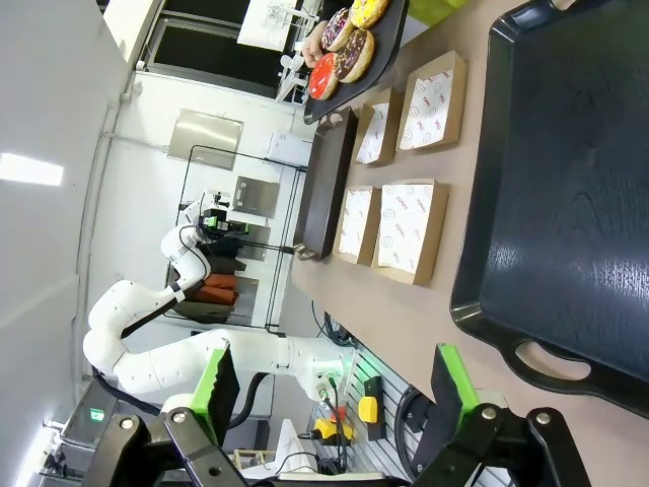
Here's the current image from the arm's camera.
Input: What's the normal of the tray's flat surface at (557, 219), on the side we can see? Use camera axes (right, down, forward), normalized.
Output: (-0.92, -0.18, -0.34)
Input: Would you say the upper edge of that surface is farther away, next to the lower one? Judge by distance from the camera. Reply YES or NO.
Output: YES
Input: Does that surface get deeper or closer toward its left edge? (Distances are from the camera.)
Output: deeper
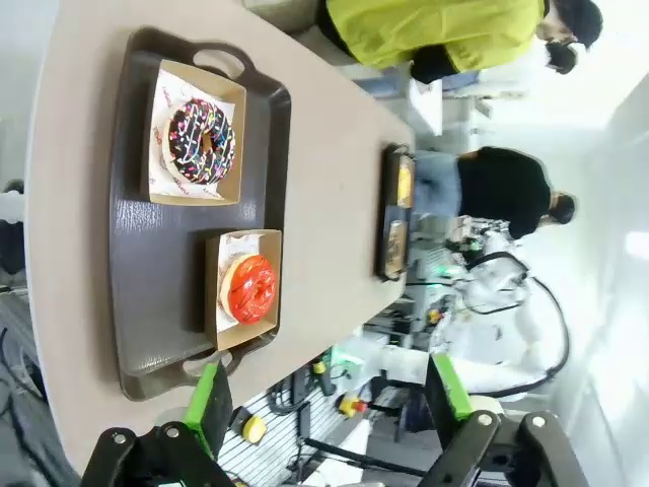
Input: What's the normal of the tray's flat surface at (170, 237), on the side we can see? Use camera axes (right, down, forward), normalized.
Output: (0.87, 0.09, -0.48)
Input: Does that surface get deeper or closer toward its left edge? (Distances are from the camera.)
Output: closer
